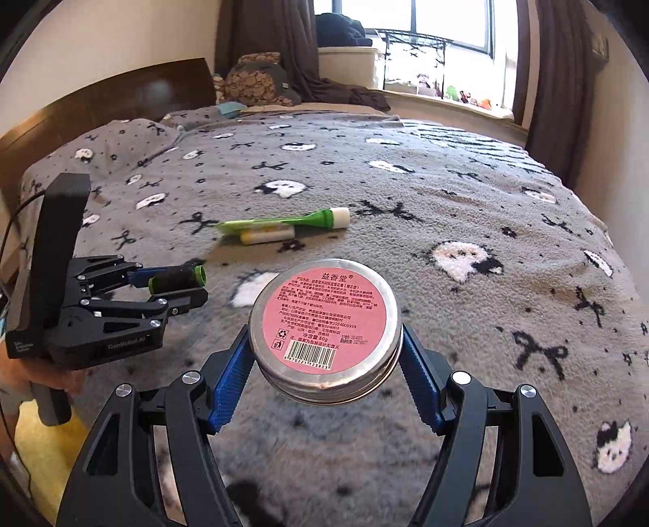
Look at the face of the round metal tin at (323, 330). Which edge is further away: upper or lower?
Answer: The upper edge.
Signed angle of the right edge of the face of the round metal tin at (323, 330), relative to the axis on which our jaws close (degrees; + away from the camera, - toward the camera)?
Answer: -7
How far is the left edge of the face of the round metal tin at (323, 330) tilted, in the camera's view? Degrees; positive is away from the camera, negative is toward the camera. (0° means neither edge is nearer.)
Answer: 7
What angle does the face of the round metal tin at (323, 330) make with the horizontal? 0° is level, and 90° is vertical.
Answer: 8°.
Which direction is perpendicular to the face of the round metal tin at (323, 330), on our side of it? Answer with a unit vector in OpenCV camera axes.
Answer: x=-0.12, y=-0.66, z=-0.74
